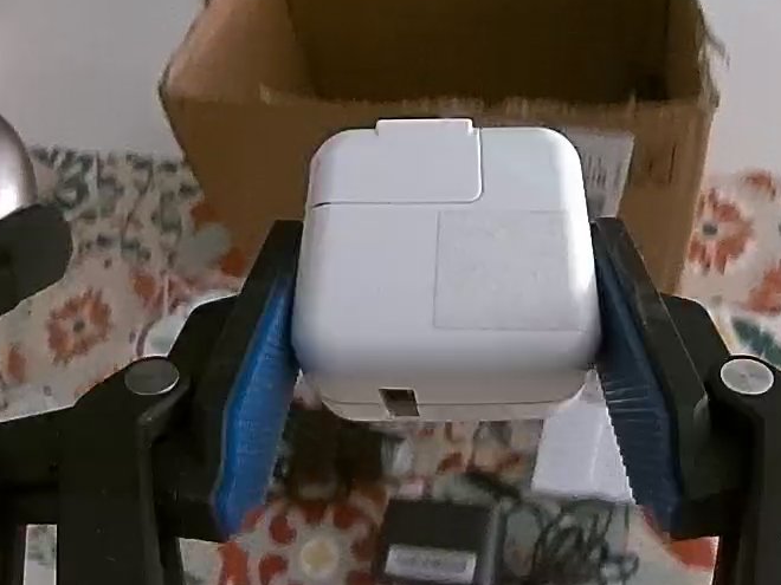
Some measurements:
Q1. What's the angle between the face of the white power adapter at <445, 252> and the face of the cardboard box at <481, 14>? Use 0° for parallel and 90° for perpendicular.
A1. 81 deg.

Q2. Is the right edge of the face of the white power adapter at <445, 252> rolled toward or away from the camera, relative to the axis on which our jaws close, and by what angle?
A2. 0 deg.

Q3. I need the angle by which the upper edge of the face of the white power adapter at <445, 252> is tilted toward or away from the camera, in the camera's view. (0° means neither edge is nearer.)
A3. Away by 26 deg.

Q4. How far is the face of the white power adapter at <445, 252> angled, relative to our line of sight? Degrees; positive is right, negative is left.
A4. 0

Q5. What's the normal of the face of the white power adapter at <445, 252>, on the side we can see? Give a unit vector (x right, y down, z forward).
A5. (-0.06, -0.39, -0.92)

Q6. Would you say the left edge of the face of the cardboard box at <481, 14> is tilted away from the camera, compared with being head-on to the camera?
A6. Yes.

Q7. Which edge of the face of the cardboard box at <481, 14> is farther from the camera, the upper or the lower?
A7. Lower.

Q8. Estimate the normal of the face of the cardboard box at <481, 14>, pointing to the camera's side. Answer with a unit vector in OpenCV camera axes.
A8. (-0.23, 0.83, -0.51)

